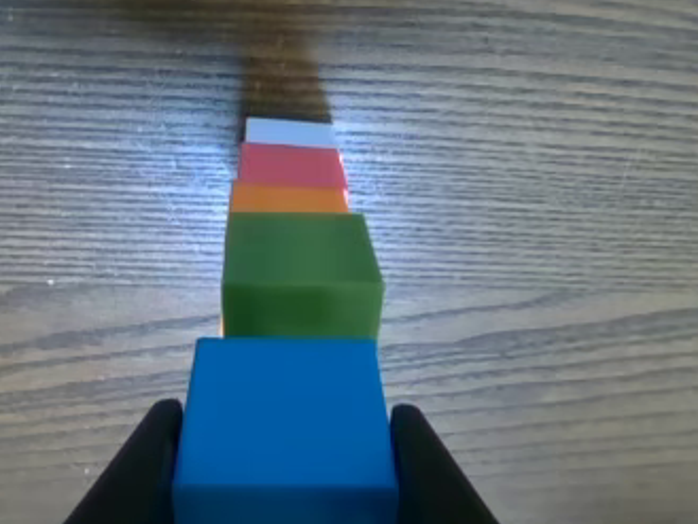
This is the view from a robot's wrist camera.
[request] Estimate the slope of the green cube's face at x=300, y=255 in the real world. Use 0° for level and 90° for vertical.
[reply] 86 deg
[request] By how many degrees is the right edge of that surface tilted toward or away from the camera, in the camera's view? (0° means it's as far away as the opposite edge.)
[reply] away by 1 deg
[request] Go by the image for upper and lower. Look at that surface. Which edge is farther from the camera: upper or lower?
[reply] upper
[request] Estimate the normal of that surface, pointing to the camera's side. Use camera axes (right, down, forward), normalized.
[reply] x=0.05, y=-0.85, z=-0.53
